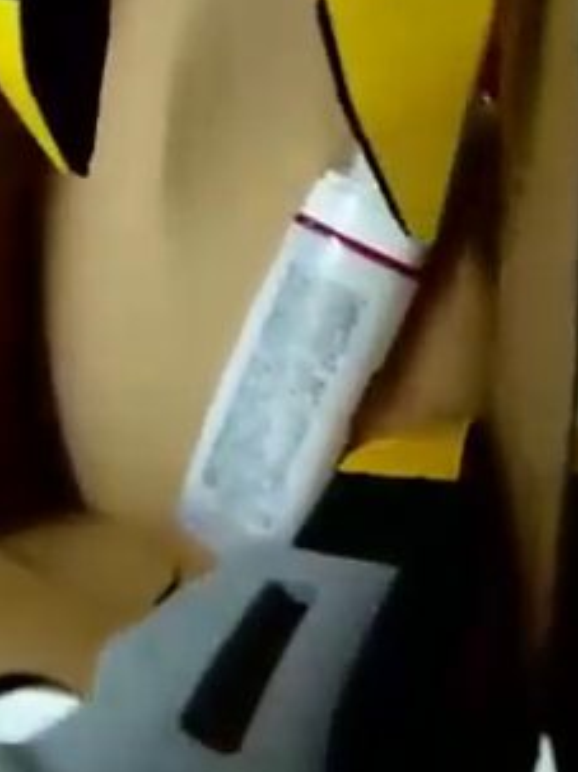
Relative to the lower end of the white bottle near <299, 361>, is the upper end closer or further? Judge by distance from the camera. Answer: Closer.
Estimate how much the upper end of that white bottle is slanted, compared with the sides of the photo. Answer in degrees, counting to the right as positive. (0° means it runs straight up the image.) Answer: 22
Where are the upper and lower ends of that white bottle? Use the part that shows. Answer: <383, 167> and <228, 555>
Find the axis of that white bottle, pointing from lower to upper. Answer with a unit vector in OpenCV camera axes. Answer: (0.37, -0.90, -0.24)
